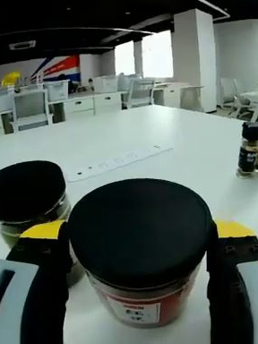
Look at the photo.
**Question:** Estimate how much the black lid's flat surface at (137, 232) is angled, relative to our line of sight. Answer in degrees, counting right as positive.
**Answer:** -4

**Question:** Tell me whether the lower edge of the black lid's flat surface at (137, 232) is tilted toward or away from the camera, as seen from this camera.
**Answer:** Toward.

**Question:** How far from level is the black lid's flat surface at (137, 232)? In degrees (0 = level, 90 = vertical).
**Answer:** 3°.

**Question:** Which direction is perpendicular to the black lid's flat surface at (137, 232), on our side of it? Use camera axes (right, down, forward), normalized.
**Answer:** (-0.07, -0.85, -0.53)

